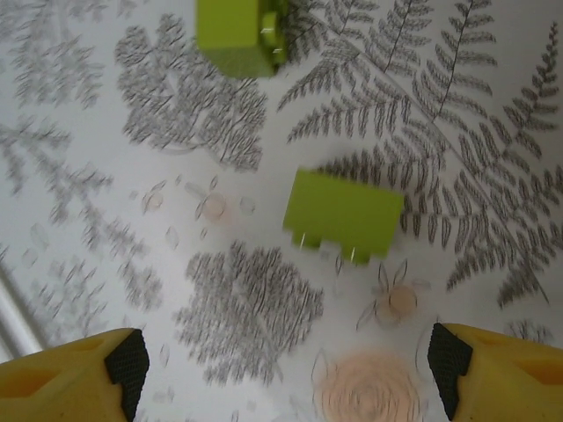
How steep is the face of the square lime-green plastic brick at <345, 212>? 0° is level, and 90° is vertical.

1 degree

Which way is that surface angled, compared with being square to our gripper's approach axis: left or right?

left

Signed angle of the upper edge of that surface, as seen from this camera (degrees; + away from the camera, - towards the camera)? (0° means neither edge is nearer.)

-6

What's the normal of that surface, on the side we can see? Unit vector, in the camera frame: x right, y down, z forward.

(-0.16, 0.10, -0.98)

